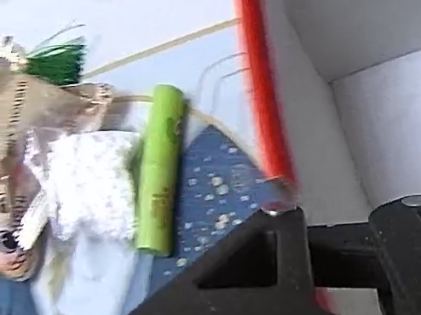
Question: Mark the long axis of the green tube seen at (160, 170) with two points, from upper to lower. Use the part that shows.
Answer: (171, 85) and (154, 256)

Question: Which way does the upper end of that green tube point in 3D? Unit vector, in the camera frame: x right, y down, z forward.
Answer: (0.12, -0.93, 0.34)

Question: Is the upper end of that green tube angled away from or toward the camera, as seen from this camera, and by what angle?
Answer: away by 18°

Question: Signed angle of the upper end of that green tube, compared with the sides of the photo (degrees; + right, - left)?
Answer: 5

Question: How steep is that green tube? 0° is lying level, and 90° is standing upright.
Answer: 1°

